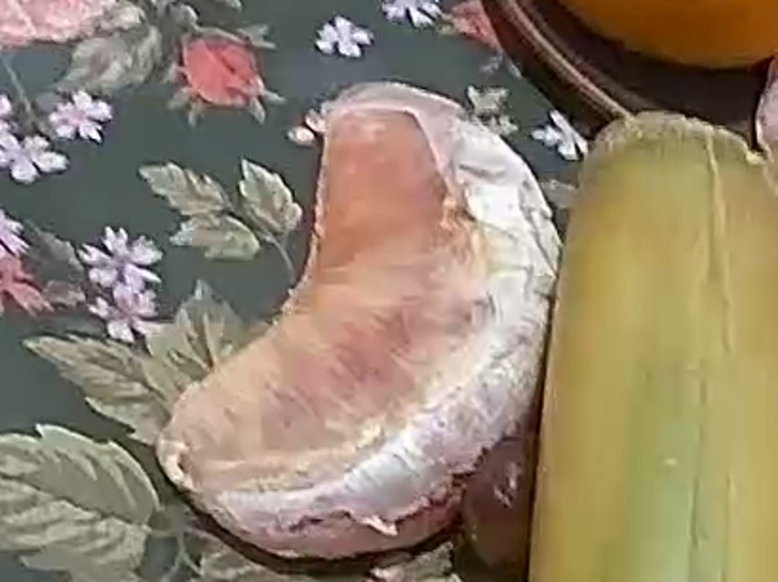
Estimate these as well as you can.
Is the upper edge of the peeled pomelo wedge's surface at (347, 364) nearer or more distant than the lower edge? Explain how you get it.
Normal (right, down, forward): x=-0.11, y=-0.76, z=-0.65
Result: more distant
